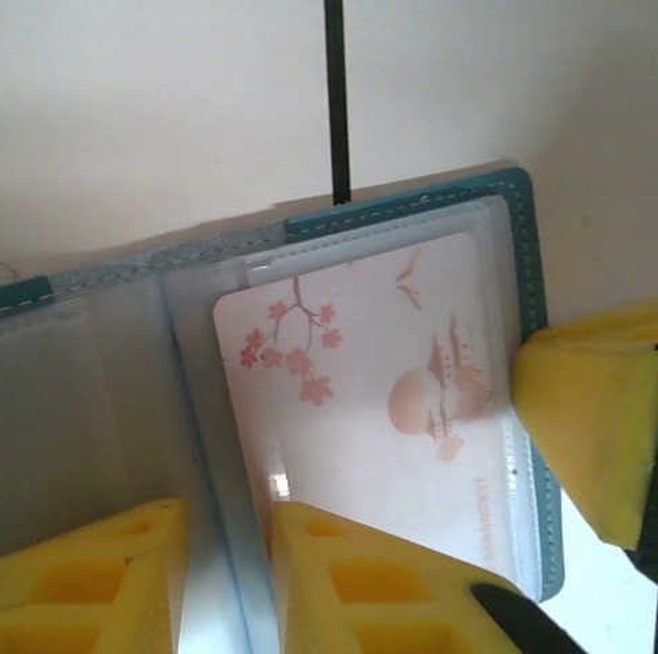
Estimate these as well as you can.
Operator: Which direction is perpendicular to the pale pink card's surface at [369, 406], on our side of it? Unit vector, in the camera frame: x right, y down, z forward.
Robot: (0.51, 0.11, -0.86)
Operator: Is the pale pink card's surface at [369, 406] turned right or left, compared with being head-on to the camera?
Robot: right
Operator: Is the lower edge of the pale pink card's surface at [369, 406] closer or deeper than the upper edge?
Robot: deeper
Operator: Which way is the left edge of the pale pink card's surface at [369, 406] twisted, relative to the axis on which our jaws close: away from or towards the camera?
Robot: towards the camera
